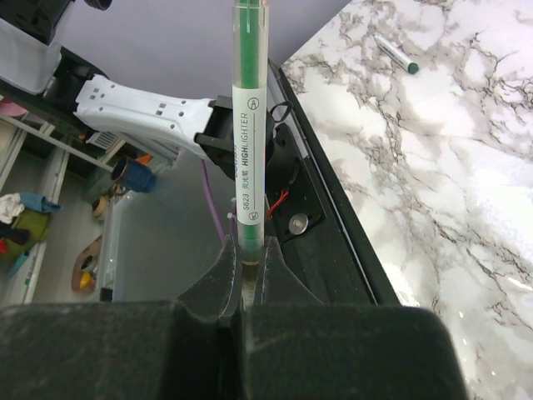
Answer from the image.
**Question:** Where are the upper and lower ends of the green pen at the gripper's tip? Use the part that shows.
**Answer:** [251, 0] and [249, 264]

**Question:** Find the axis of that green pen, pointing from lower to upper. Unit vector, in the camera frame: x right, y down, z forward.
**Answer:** [0.03, -0.84, -0.55]

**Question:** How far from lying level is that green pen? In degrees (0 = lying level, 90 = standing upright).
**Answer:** 42°.

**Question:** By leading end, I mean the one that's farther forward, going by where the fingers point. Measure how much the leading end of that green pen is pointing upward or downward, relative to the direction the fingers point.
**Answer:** 74° up.

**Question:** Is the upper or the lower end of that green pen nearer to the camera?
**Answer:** Upper.

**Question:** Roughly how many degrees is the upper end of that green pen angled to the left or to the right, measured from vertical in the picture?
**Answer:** 0°.

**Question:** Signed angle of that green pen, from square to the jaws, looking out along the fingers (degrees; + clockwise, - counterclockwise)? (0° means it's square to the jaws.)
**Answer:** 3

